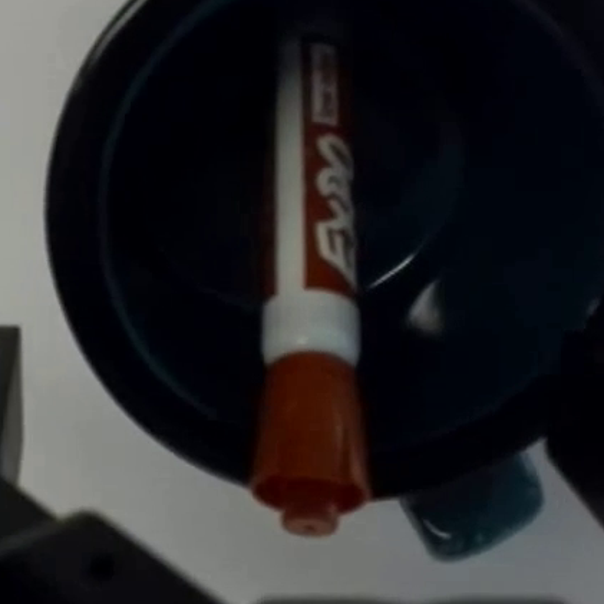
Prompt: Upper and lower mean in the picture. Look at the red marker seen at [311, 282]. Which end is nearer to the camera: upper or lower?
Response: lower

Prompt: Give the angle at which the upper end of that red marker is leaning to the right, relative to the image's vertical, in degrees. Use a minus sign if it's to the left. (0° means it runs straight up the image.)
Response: 1

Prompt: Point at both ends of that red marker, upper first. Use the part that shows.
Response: [315, 33] and [307, 535]

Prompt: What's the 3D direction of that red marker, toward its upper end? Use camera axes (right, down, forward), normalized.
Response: x=0.02, y=-0.86, z=0.50

